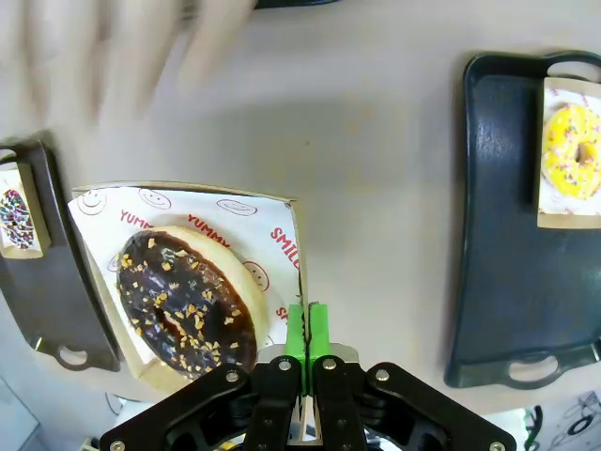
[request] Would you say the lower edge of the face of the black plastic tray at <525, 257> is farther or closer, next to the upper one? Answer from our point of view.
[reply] Farther.
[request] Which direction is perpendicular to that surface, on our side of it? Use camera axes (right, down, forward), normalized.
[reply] x=-0.14, y=0.35, z=-0.93
